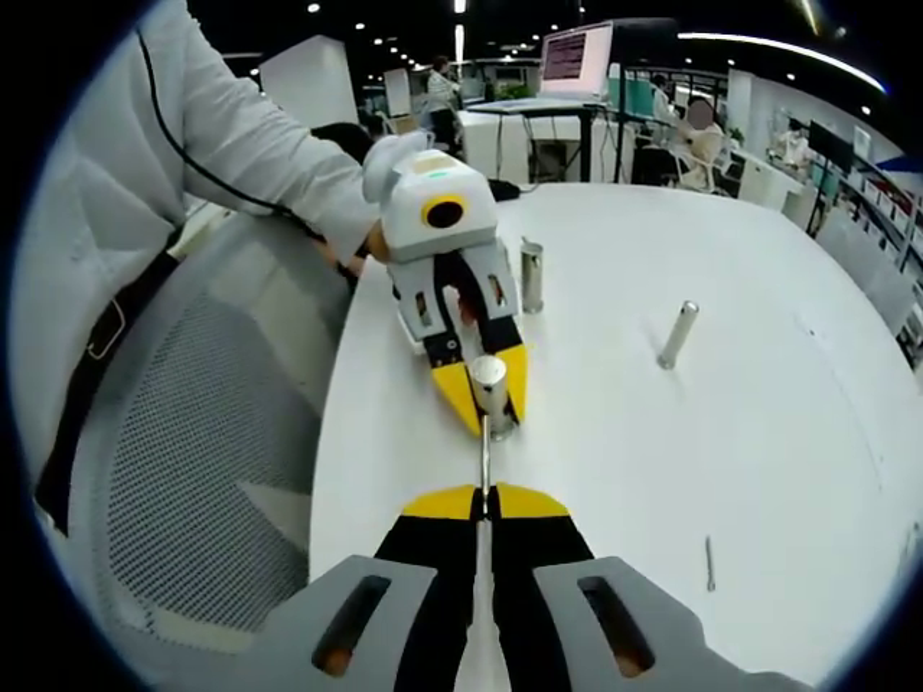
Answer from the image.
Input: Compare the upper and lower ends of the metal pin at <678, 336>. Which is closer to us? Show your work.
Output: Ends: upper <693, 303>; lower <662, 368>
Axis, lower to upper (right, down, forward): x=-0.15, y=-0.67, z=-0.73
Result: The upper end.
